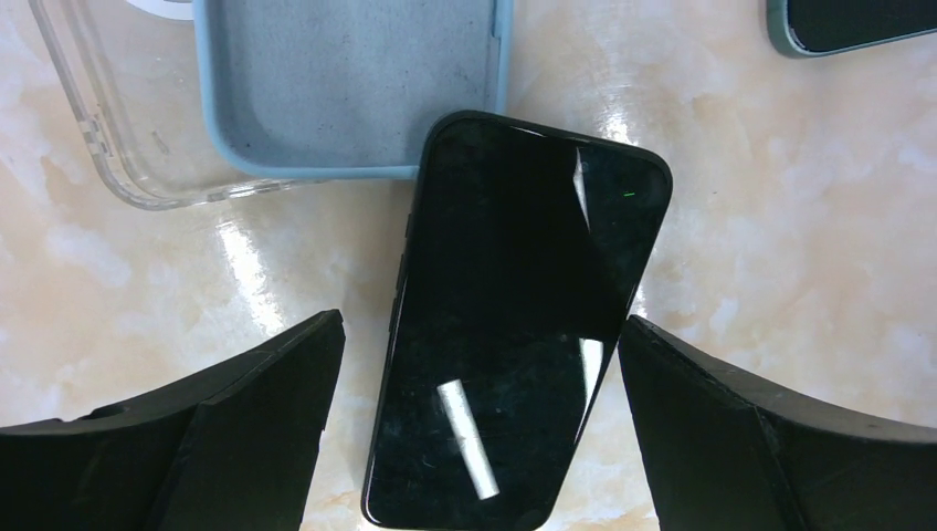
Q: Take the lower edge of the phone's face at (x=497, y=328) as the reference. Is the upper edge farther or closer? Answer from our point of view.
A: closer
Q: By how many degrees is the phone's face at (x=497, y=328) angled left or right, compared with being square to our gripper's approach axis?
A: 5° right
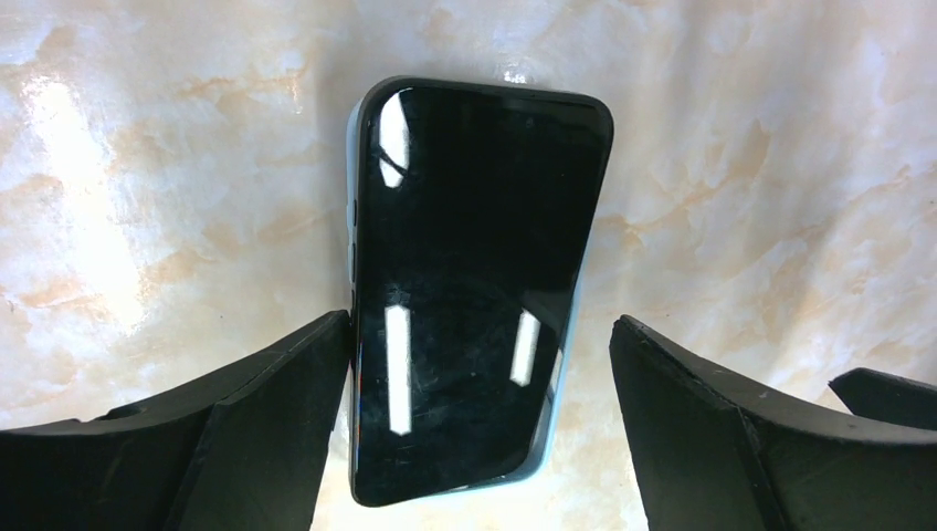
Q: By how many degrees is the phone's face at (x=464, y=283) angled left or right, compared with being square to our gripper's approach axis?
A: 21° right
